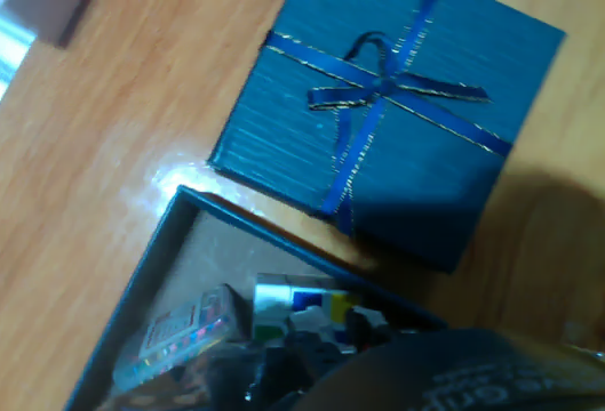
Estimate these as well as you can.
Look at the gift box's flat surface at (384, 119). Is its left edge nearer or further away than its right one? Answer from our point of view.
nearer

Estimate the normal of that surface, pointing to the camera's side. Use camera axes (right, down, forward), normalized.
x=0.13, y=-0.05, z=-0.99

